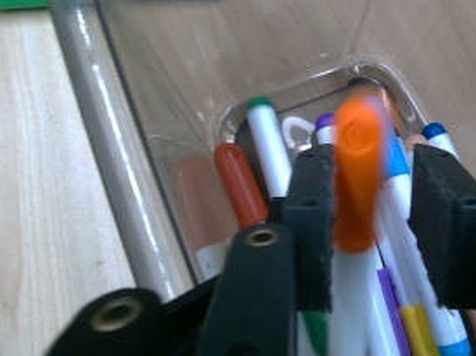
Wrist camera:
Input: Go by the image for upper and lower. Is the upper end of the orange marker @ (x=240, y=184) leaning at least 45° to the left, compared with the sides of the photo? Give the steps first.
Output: Ends: upper (x=221, y=144); lower (x=258, y=223)
Result: No.
